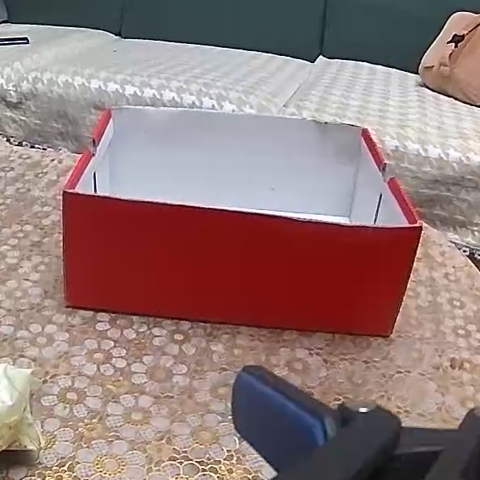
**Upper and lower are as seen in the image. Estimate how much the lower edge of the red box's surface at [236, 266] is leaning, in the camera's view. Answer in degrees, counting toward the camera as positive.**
-37

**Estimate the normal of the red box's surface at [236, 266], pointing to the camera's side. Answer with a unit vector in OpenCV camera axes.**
x=0.00, y=0.57, z=-0.82

